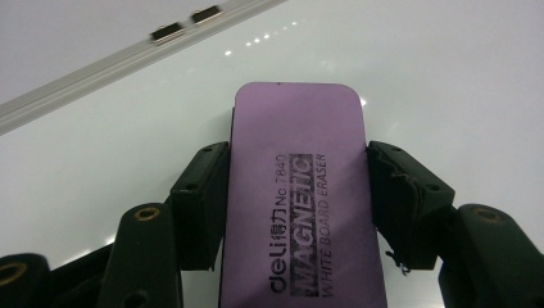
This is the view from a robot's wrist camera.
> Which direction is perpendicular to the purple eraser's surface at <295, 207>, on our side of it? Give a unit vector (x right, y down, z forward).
x=0.03, y=-0.41, z=-0.91
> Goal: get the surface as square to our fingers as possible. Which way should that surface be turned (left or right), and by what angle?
Turn it left by 2°.
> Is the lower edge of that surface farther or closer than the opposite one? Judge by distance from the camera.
Closer.
